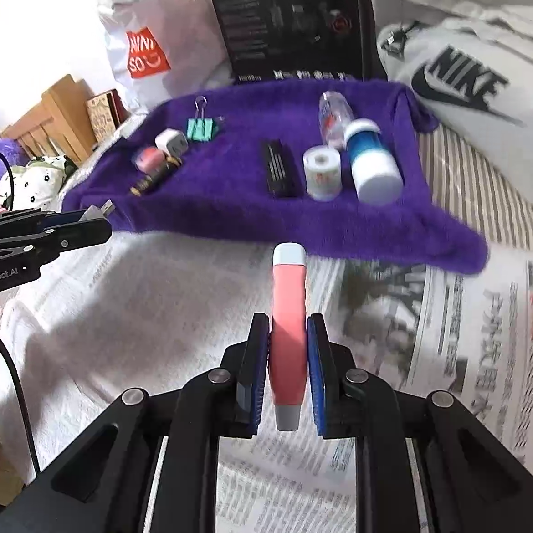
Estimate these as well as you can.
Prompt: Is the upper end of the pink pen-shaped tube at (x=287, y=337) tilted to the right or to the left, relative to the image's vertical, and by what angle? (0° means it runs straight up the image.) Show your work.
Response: Ends: upper (x=288, y=243); lower (x=286, y=431)
Result: 1 degree right

